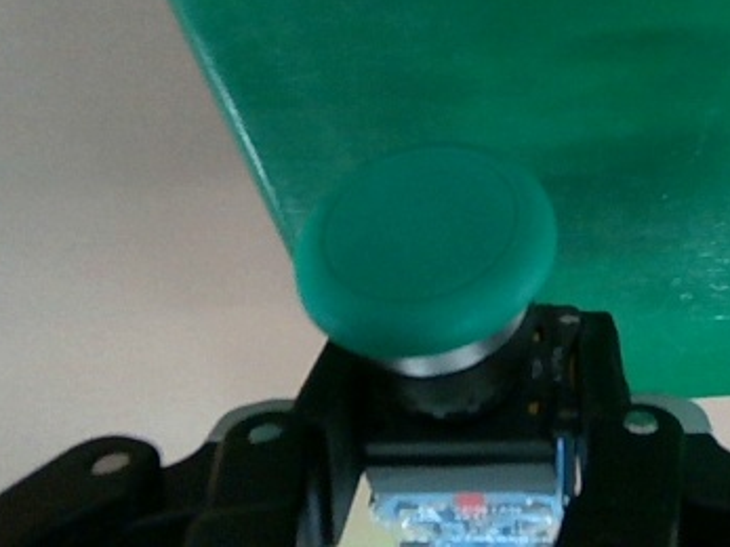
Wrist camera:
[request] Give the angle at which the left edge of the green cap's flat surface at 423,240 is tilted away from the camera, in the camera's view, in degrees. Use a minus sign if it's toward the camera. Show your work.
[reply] Normal (right, down, forward): (-0.22, -0.60, -0.77)
Result: 12
